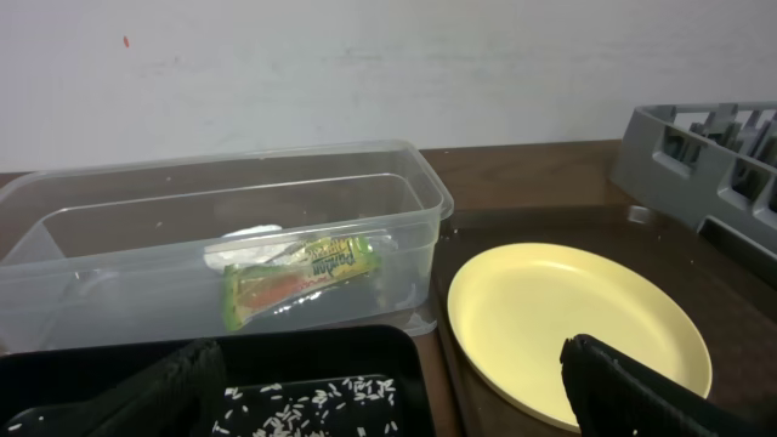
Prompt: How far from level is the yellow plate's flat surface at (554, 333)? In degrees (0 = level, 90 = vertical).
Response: 1 degree

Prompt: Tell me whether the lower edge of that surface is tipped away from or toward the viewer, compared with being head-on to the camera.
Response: toward

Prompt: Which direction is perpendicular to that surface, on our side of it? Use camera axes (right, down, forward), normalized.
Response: x=0.01, y=-0.84, z=-0.54

